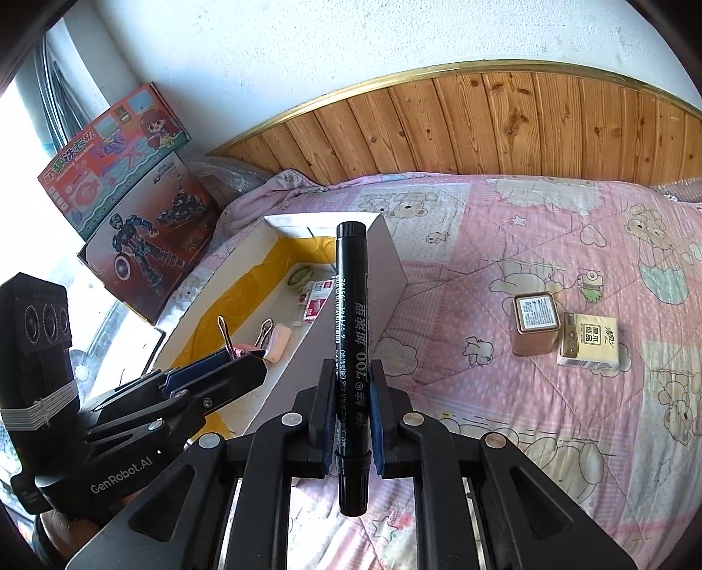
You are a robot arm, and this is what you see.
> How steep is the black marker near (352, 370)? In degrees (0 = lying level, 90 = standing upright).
27°
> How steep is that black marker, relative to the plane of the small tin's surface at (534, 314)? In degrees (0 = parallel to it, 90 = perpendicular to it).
27°
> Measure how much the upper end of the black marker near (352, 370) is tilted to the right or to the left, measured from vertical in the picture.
0°
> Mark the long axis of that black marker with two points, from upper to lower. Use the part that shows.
(351, 221) and (352, 516)
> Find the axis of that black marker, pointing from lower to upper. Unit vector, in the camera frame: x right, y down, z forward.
[0.00, -0.97, 0.22]
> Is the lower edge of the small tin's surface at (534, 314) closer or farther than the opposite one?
closer
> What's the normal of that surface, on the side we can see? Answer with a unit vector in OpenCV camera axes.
[-0.40, -0.62, -0.68]
